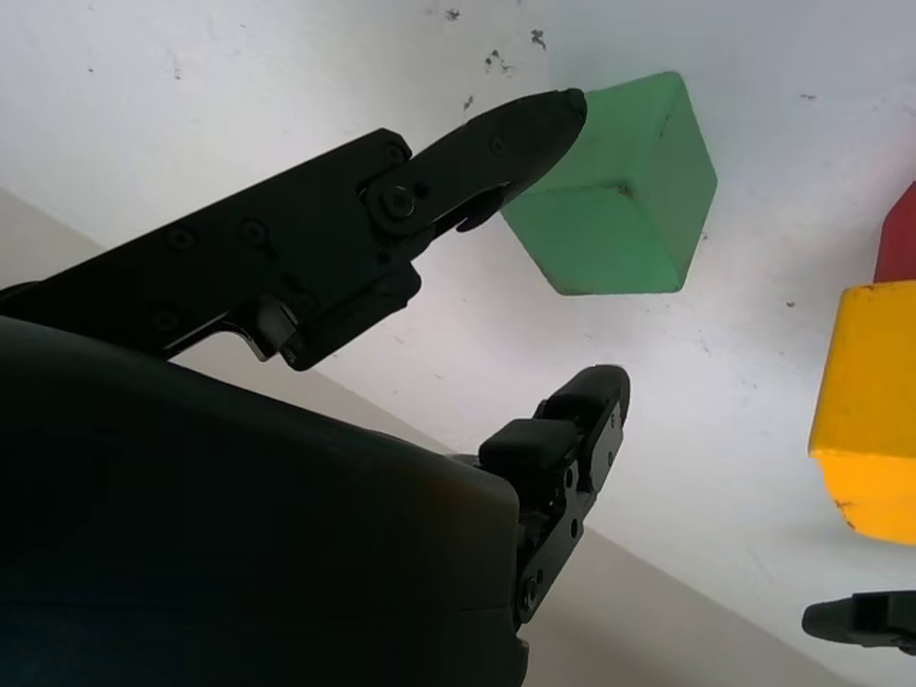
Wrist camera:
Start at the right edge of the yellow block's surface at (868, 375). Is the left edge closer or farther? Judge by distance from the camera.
farther
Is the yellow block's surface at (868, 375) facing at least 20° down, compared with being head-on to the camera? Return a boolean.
false
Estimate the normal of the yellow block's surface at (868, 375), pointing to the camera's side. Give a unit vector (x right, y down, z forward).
(-0.58, -0.59, -0.57)
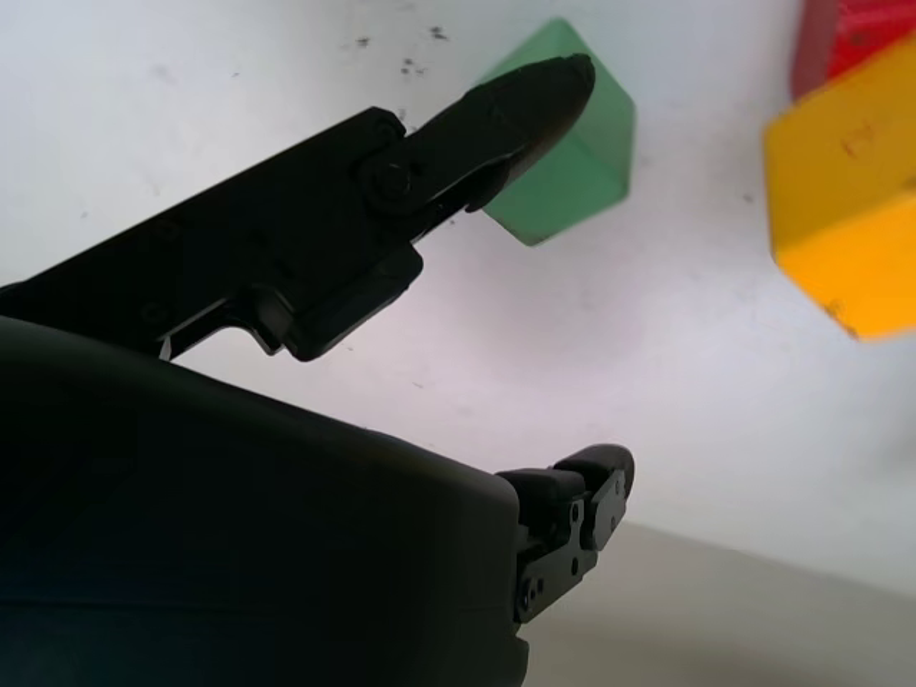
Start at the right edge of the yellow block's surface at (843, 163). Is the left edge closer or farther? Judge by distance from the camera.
farther
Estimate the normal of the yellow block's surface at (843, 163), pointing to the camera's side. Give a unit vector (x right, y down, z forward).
(-0.81, -0.41, -0.42)
